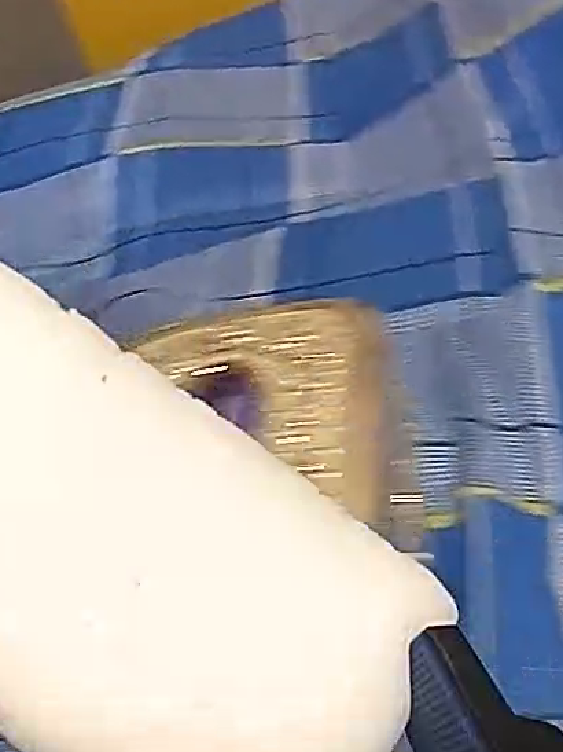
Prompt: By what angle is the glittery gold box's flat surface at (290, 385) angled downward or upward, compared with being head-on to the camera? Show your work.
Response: Normal (right, down, forward): x=-0.23, y=-0.77, z=-0.59
Result: 52° up

